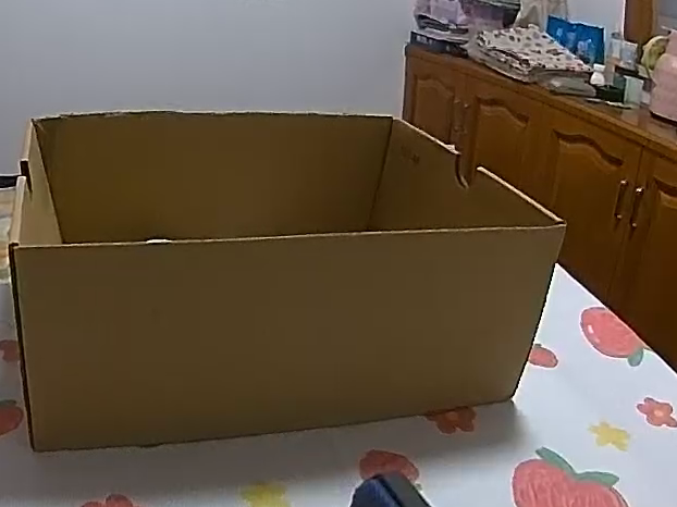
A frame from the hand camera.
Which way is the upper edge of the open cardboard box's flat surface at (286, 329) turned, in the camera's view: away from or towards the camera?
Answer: Towards
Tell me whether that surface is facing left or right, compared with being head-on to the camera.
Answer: Right
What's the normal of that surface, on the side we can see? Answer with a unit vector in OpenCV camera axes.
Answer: (0.37, 0.47, -0.80)
